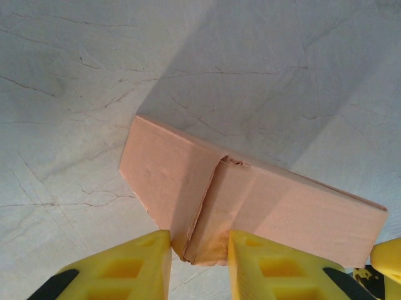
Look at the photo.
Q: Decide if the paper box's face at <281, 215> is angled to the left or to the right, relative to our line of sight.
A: Right.
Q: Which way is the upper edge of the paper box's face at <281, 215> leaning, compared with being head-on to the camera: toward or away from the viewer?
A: Toward.
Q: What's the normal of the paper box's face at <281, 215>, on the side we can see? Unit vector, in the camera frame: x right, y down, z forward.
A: [0.49, 0.25, -0.84]
